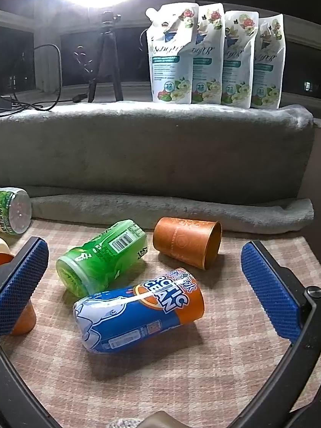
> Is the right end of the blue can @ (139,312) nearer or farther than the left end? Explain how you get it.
Ends: right (199,286); left (78,332)
Axis, left to right (right, down, forward): x=0.87, y=-0.26, z=0.42
Result: Farther
